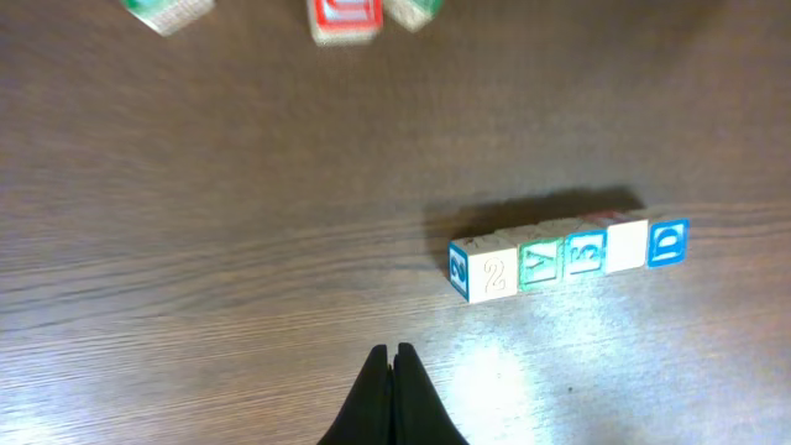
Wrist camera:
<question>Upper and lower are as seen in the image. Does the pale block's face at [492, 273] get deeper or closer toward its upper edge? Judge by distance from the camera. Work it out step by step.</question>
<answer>Normal (right, down, forward): [0.25, 0.23, -0.94]
Result: closer</answer>
